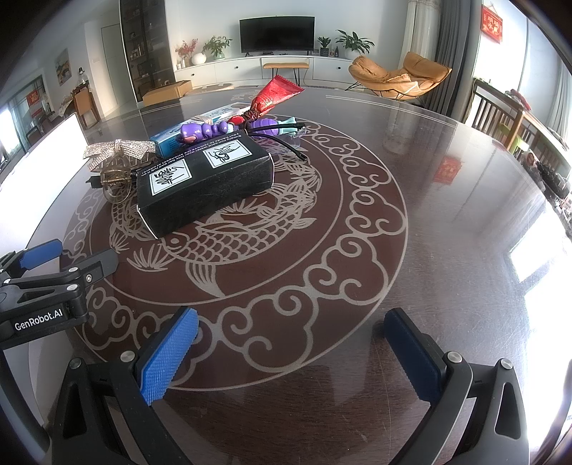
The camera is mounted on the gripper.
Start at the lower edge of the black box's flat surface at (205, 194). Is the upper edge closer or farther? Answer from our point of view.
closer
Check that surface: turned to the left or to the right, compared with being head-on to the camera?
right
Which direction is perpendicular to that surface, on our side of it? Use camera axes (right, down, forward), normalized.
(0.52, 0.63, -0.57)
